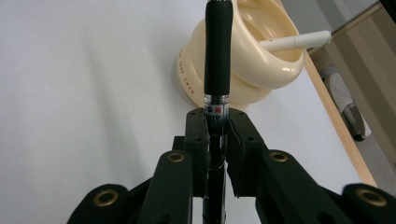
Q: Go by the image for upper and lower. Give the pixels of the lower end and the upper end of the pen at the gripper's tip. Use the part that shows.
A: (215, 223) and (218, 0)
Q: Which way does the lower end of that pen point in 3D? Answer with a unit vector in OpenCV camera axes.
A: [0.00, 0.99, 0.17]
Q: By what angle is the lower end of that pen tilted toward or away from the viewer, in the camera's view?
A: 12 degrees away.
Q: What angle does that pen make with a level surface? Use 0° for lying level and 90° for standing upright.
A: 30 degrees.
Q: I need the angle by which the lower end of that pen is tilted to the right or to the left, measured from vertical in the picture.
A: 1 degree left.
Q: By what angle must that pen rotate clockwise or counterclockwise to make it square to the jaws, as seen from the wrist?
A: 0 degrees.
